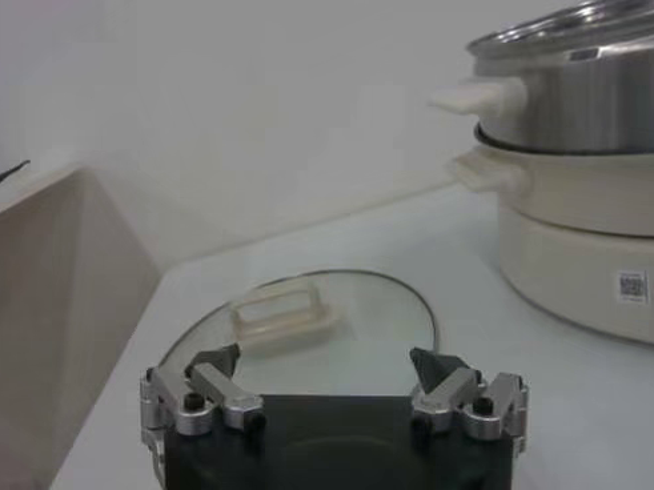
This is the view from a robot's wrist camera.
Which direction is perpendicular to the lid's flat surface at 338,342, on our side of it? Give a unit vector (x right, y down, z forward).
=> [-0.23, -0.88, -0.42]
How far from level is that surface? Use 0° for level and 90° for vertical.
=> 1 degree
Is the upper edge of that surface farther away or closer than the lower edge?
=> farther away
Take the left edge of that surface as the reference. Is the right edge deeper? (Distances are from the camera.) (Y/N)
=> N
